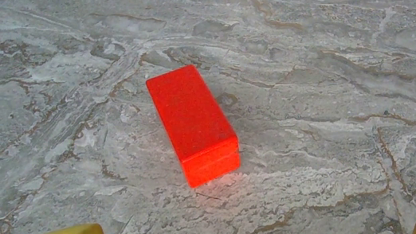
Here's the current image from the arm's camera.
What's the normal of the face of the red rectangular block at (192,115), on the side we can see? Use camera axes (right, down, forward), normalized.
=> x=-0.17, y=-0.57, z=-0.80
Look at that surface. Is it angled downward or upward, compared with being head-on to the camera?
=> up
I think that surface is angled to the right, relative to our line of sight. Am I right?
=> nope
